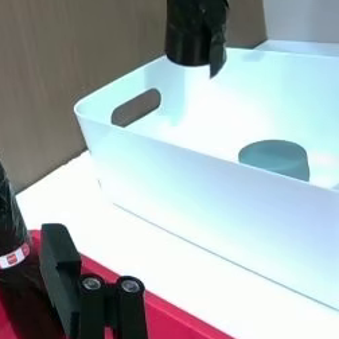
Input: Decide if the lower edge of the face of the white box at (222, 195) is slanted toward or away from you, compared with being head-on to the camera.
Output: away
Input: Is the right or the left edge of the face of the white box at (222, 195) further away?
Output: left
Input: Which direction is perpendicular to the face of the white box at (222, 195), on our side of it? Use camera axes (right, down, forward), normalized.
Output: [-0.62, 0.55, -0.56]
